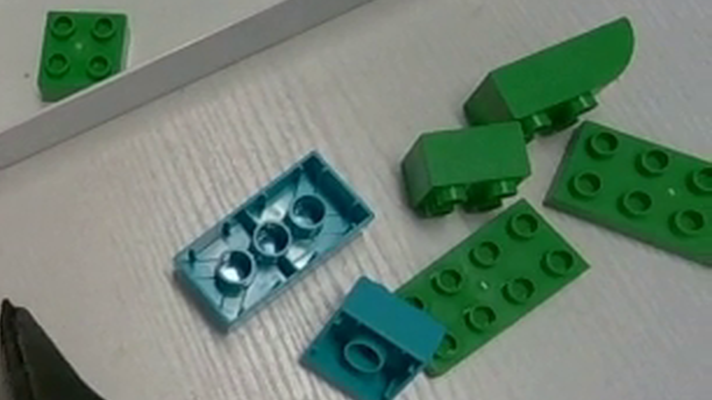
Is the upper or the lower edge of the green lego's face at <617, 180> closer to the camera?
lower
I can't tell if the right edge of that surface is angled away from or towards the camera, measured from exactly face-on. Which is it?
away
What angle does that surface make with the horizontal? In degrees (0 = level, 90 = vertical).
4 degrees
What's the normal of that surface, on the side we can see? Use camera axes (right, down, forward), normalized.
x=0.12, y=-0.21, z=-0.97
